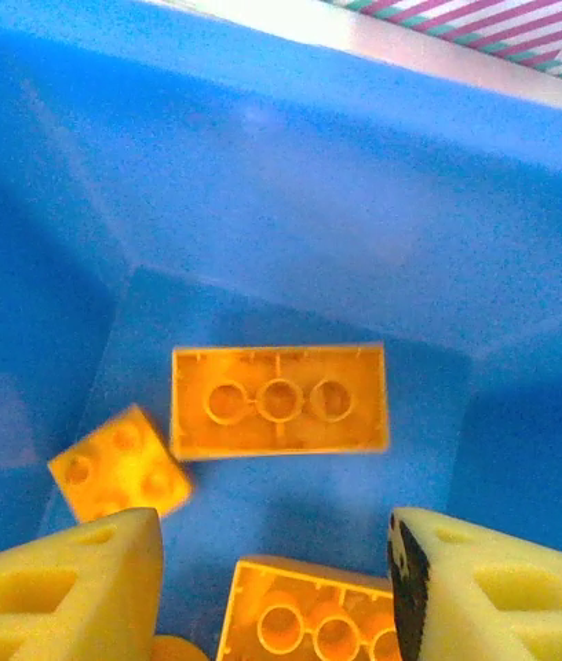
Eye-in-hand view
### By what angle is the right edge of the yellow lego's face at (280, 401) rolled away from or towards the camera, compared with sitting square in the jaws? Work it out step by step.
Normal (right, down, forward): [0.05, -0.20, -0.98]
Line between the fingertips: [1.00, -0.01, 0.02]
Result: 2 deg away from the camera

